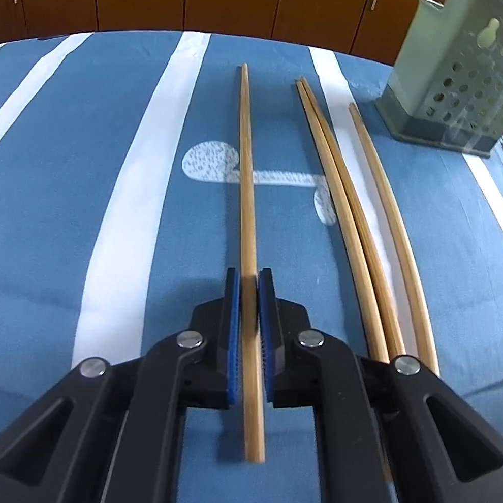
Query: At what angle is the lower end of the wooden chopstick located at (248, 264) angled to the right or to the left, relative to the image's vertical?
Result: 1° right
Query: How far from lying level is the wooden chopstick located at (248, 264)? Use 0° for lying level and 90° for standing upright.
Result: 1°
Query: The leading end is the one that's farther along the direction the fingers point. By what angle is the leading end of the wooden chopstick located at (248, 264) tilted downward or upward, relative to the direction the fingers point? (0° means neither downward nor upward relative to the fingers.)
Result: 36° up
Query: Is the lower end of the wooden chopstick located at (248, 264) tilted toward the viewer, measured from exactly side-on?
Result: yes
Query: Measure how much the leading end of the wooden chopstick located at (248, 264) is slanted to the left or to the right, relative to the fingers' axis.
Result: 1° left
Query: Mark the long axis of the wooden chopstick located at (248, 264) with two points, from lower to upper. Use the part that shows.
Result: (253, 462) and (244, 63)
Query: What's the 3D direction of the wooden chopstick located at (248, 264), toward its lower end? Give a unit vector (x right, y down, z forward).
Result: [0.03, 0.87, -0.50]
